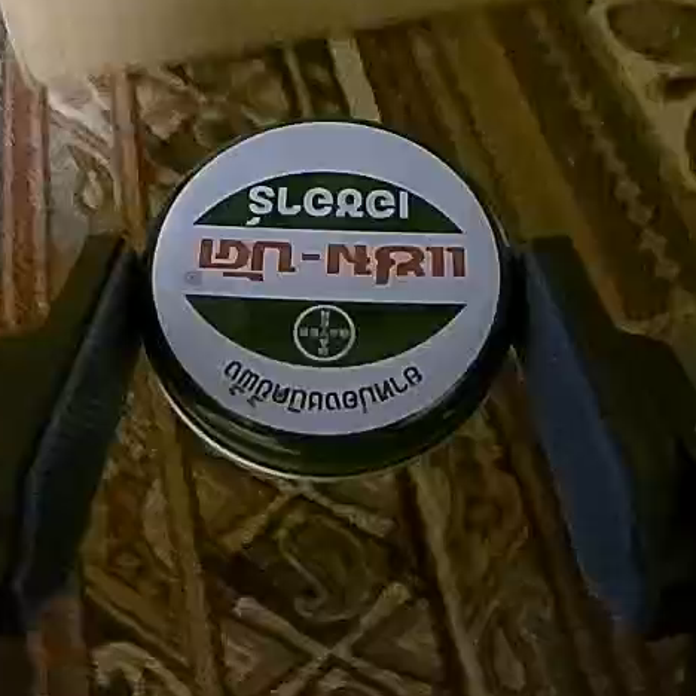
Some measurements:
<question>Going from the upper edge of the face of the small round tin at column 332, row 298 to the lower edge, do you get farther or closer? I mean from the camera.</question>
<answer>closer</answer>
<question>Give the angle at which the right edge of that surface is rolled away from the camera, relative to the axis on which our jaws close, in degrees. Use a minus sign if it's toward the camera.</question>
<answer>-3</answer>
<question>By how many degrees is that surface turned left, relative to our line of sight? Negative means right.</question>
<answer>1</answer>
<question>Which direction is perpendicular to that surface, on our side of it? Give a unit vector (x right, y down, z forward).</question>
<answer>(-0.01, -0.31, -0.95)</answer>
